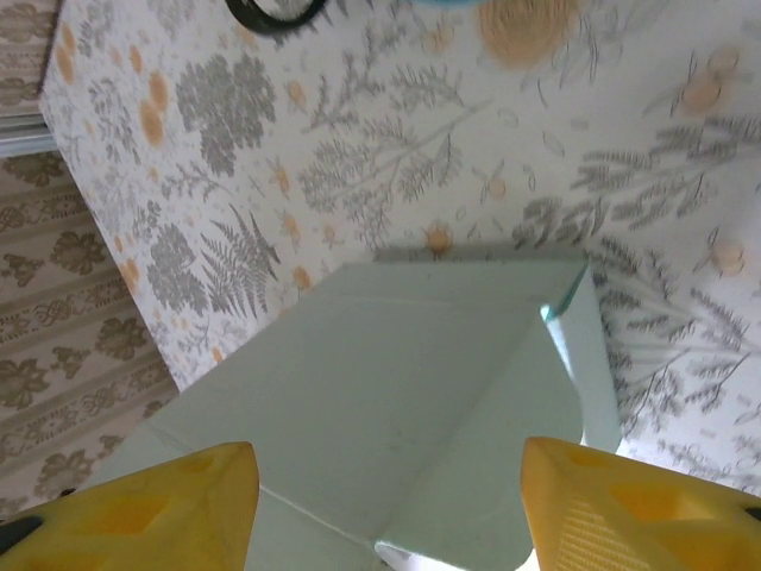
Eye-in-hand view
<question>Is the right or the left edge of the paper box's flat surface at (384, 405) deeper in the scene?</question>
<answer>the left edge</answer>
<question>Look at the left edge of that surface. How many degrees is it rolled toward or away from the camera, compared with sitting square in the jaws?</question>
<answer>21° away from the camera</answer>
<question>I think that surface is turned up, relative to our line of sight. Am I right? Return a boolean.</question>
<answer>true</answer>
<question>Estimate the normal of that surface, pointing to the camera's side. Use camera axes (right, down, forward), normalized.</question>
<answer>x=-0.38, y=-0.83, z=-0.41</answer>
